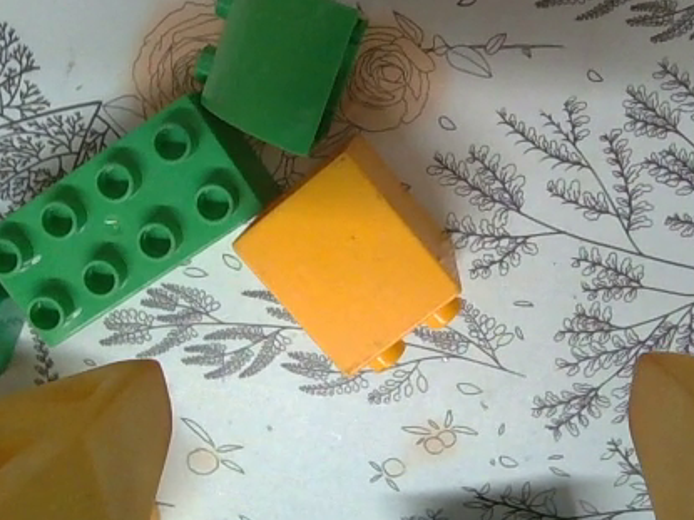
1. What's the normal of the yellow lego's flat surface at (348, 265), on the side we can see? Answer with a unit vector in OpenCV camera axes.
(-0.09, 0.32, -0.94)
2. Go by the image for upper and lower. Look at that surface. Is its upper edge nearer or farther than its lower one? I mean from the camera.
nearer
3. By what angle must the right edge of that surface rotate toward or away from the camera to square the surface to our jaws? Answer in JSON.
{"turn": "away", "degrees": 2}
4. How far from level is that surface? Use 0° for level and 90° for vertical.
0°
